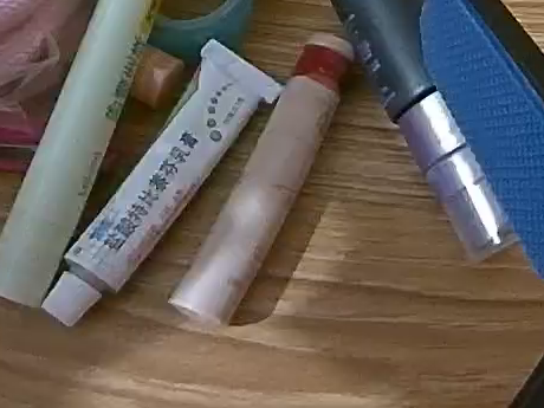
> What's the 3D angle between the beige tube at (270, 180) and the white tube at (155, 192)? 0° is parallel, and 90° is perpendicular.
7°
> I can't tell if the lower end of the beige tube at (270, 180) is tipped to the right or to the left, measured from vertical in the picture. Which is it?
left
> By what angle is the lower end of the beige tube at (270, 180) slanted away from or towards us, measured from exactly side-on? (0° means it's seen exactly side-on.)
towards by 21°
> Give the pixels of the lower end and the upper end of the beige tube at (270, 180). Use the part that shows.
(198, 321) and (334, 34)
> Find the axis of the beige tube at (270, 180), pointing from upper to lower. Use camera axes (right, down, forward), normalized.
(-0.37, 0.87, -0.32)
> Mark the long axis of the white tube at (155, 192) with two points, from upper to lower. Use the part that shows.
(249, 61) and (54, 317)
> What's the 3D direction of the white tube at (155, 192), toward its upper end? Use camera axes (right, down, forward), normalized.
(0.47, -0.81, 0.35)
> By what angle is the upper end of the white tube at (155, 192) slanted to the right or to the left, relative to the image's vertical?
right by 37°
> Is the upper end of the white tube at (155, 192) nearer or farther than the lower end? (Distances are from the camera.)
farther
